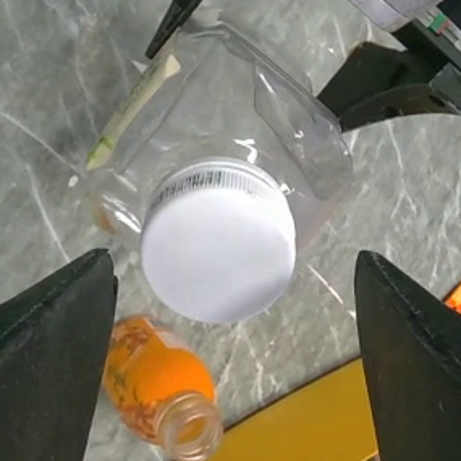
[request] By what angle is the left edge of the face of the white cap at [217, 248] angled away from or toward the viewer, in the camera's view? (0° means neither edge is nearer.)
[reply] 5 deg away.
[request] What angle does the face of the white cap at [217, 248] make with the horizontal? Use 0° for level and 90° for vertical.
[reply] 30 deg.
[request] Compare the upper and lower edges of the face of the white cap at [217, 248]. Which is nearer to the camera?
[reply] Upper.
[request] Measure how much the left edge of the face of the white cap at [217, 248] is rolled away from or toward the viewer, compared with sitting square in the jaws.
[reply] 0 deg.
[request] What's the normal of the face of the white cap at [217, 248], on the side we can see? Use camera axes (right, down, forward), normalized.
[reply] [-0.05, 0.42, -0.90]
